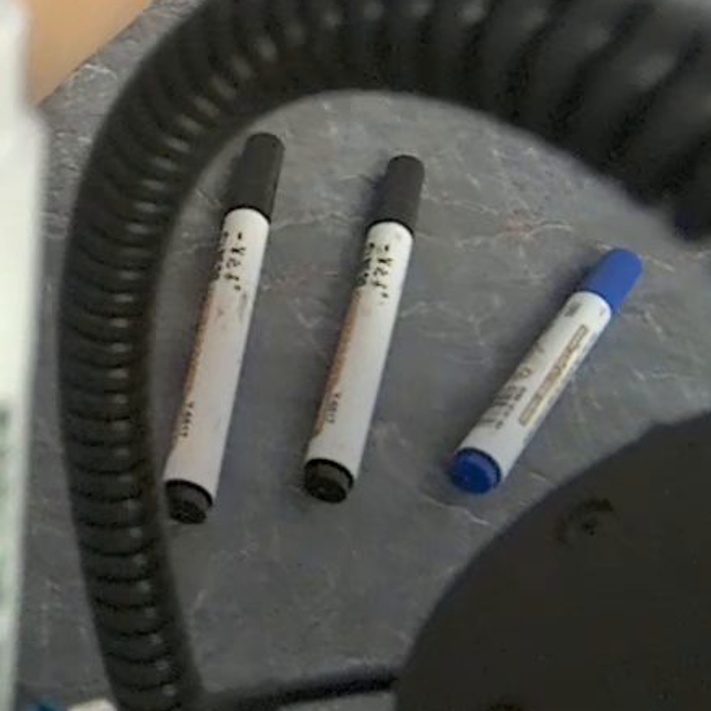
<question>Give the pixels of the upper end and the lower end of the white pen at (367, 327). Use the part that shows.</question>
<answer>(410, 155) and (325, 500)</answer>
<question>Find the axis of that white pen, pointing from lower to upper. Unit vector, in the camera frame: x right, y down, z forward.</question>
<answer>(0.20, -0.74, 0.65)</answer>
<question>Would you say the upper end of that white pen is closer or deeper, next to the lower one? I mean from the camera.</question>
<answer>Deeper</answer>
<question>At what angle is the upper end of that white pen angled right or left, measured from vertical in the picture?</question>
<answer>14 deg right</answer>
